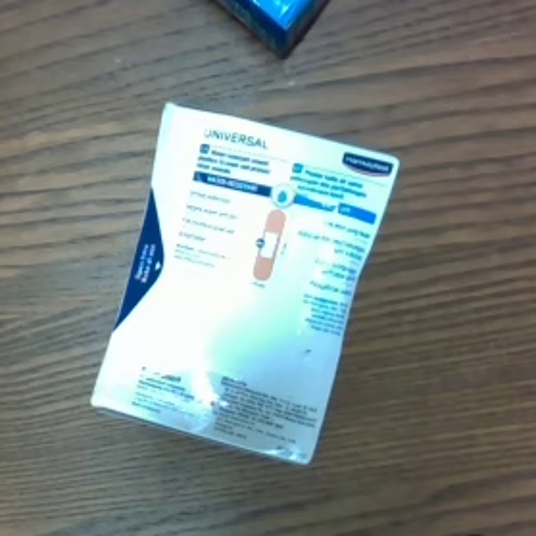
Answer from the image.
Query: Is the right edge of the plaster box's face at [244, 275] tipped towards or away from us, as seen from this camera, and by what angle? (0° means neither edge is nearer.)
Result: towards by 2°
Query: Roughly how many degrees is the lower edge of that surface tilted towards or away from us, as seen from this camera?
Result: towards by 2°
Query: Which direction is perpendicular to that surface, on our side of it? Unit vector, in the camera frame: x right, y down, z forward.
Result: [0.00, -0.05, -1.00]
